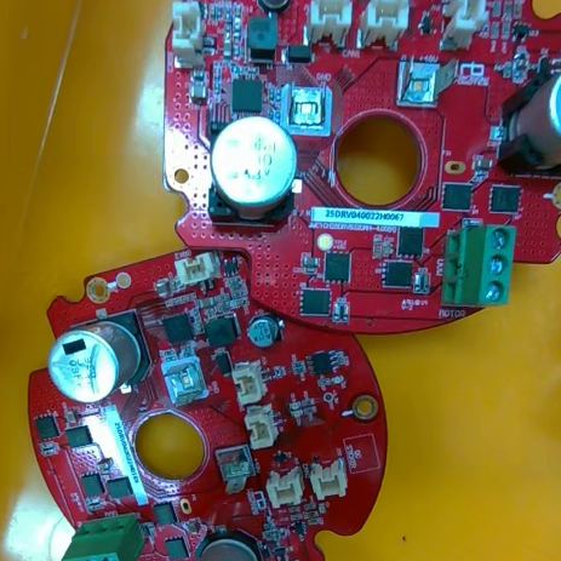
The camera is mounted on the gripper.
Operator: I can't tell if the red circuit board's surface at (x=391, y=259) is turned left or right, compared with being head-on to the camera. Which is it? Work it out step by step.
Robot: Normal (right, down, forward): [0.08, -0.05, -1.00]
Result: right
